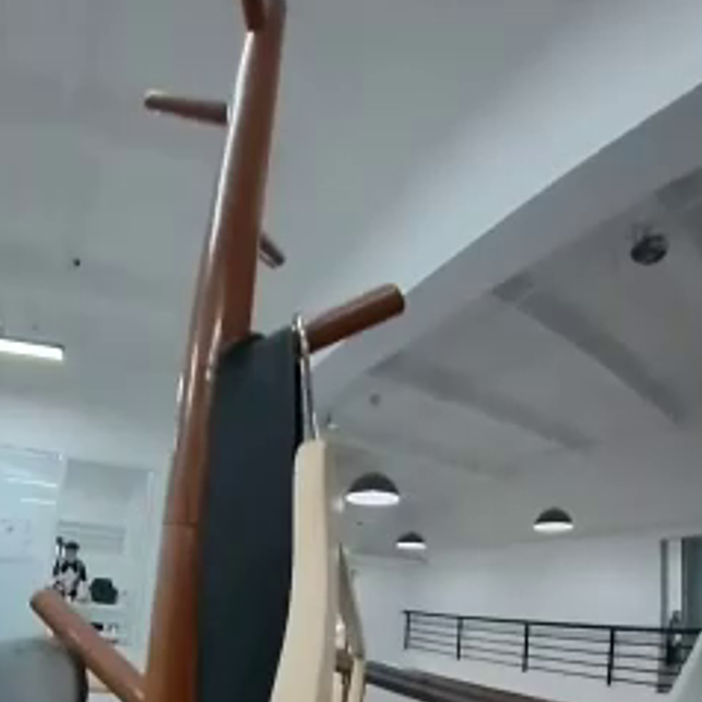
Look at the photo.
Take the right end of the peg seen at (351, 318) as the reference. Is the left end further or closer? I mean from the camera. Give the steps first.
Ends: left (301, 341); right (403, 295)
Axis, right to left (right, down, forward): [-0.88, 0.41, -0.24]
Result: closer
